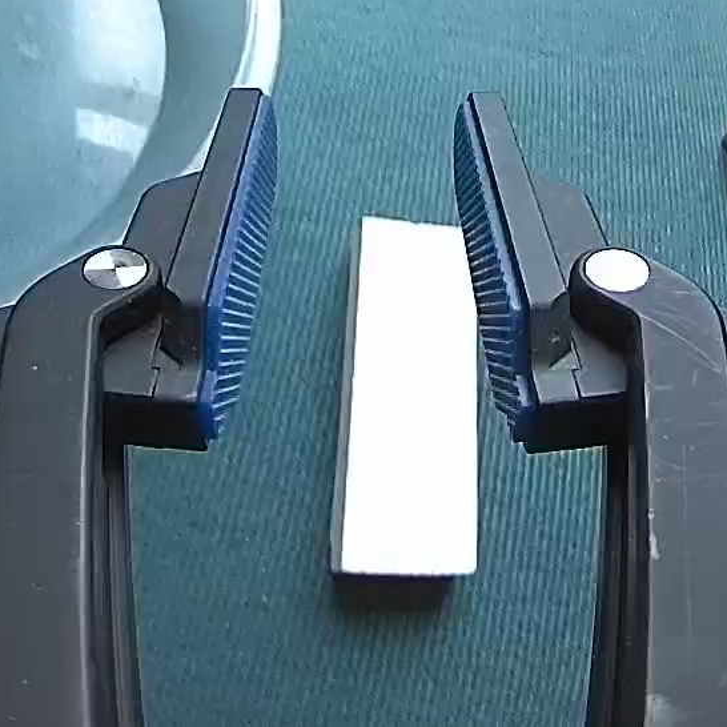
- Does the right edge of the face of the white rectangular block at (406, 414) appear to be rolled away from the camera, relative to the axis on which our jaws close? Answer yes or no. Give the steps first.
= Normal (right, down, forward): (0.20, -0.25, -0.95)
Line between the fingertips: (1.00, 0.00, 0.02)
Result: Yes.
